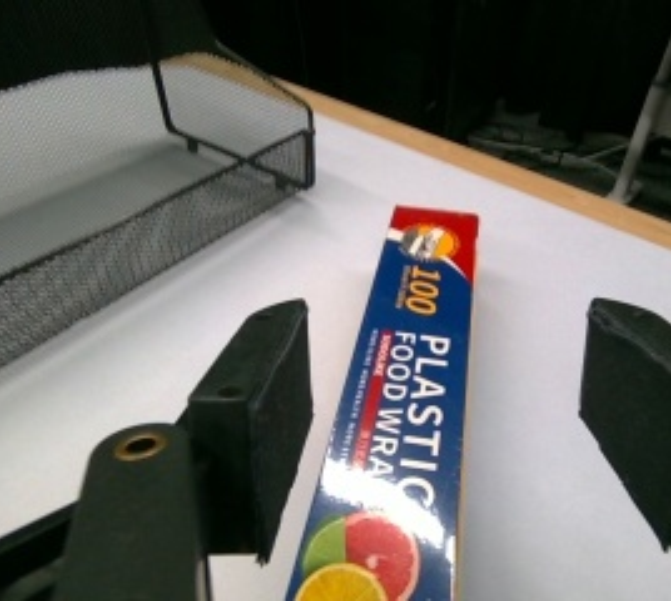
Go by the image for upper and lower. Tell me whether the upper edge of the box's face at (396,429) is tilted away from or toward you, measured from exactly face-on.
away from me
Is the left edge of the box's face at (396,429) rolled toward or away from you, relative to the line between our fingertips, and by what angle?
toward me by 2°
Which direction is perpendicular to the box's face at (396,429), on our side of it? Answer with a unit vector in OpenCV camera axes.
x=-0.03, y=-0.75, z=-0.66
